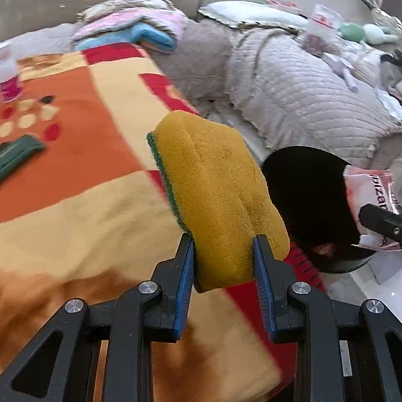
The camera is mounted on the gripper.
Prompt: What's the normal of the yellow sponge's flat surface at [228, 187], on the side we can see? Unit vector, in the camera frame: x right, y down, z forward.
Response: (0.56, -0.40, -0.72)

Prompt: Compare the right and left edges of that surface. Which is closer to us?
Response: the left edge

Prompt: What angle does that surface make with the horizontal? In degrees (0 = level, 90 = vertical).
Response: 30°

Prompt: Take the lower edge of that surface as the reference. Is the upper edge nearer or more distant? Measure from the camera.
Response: more distant

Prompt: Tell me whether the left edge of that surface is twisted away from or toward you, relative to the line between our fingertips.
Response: toward me

